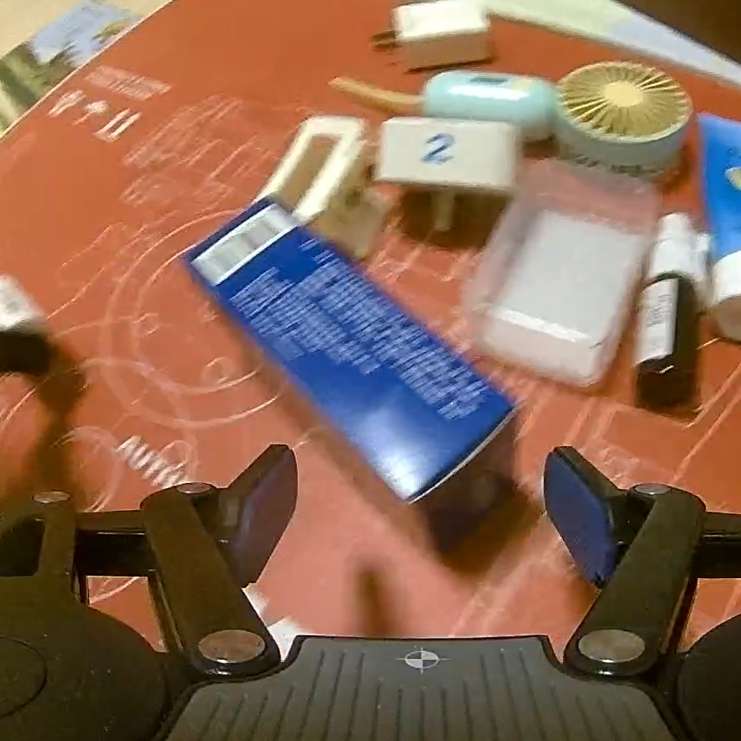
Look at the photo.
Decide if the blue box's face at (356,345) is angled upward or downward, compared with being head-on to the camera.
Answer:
upward
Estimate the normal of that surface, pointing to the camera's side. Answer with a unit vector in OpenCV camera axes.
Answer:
[-0.15, -0.50, -0.85]
